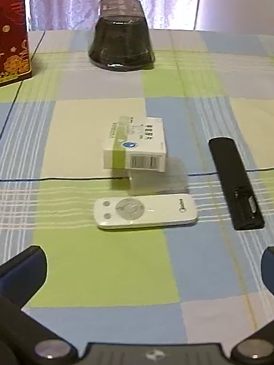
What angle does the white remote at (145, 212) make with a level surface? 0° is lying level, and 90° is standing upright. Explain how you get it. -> Ends: left (93, 216); right (196, 207)
Axis, right to left (right, down, forward): (-0.99, 0.07, -0.14)
Up: (0.04, -0.66, -0.75)
Result: 1°.
